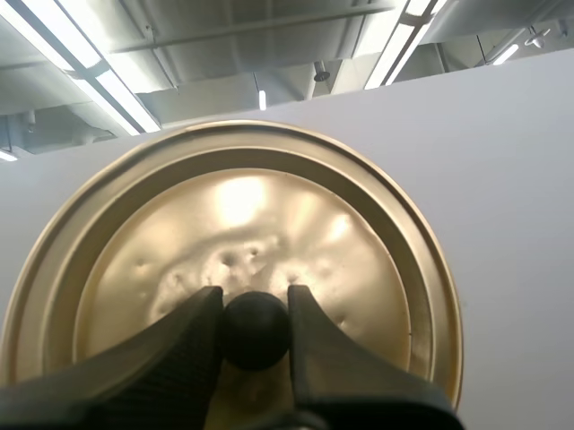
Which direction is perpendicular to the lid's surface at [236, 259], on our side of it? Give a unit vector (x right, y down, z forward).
x=0.08, y=-0.23, z=-0.97
